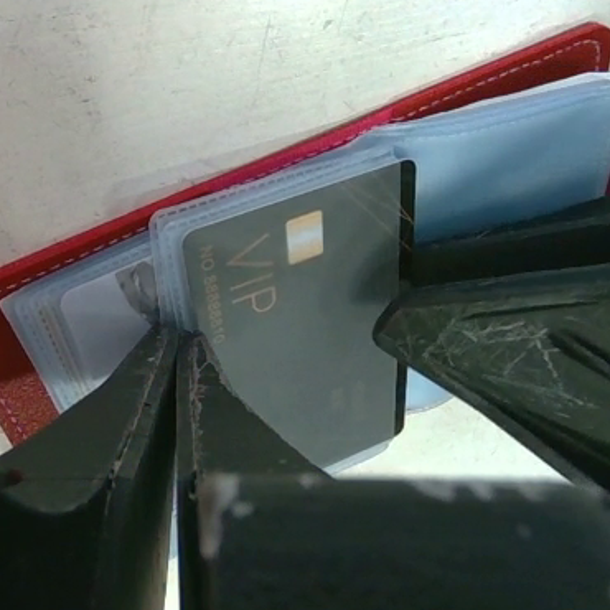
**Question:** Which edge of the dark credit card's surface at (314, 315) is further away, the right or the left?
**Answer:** Right

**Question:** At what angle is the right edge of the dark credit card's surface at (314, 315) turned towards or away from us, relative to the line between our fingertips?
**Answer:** Away by 23 degrees

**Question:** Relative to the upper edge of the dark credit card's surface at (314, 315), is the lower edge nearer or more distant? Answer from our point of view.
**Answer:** More distant

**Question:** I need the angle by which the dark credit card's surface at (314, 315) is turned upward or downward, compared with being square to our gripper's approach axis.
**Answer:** Up by 21 degrees

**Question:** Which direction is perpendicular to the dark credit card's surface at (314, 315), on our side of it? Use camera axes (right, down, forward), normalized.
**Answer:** [0.49, 0.51, -0.70]

